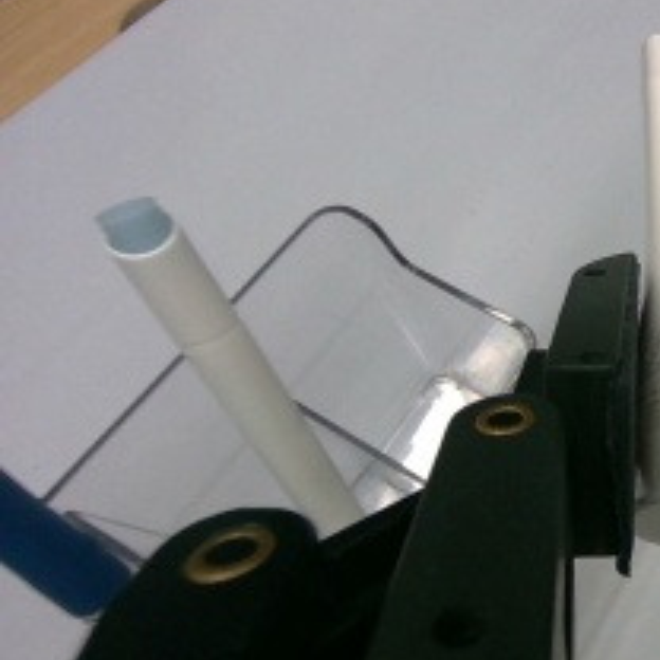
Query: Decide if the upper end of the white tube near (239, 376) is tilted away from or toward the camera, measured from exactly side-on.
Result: toward
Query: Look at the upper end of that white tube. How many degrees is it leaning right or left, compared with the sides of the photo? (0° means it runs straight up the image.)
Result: left by 36°
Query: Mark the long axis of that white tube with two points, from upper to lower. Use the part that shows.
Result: (116, 205) and (347, 526)
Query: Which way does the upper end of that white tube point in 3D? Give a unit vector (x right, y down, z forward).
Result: (-0.41, -0.79, -0.46)
